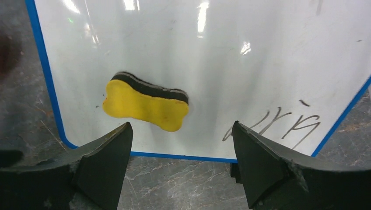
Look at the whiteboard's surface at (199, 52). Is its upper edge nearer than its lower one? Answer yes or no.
Yes.
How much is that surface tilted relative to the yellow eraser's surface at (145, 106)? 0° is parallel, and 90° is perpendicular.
2°.
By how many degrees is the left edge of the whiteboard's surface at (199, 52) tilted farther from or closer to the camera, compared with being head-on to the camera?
6° closer to the camera.
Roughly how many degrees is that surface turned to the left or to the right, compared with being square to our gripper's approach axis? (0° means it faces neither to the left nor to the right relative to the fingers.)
2° to the right.
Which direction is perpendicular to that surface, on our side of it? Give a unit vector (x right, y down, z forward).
x=0.04, y=0.52, z=-0.86
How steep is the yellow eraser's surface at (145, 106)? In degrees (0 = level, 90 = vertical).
42°.
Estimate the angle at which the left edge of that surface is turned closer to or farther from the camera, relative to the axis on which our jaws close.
1° closer to the camera.
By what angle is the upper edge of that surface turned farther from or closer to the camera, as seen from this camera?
31° closer to the camera.
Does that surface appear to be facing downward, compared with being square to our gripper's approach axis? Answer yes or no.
No.
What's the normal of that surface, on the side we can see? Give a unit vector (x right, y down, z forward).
x=0.02, y=0.51, z=-0.86
